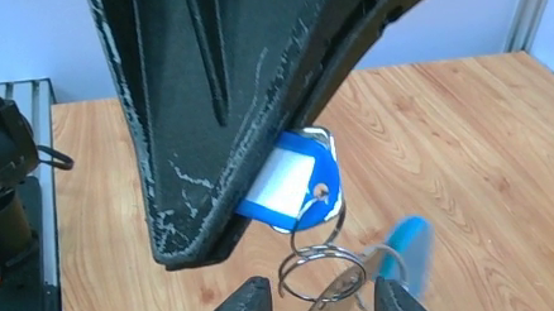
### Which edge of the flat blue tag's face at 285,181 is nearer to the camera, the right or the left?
right

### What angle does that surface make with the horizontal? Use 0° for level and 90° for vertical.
46 degrees

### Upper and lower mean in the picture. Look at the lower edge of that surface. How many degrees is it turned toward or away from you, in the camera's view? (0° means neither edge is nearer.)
toward by 11 degrees

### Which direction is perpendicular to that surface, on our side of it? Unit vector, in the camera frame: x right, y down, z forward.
(-0.36, -0.22, -0.91)

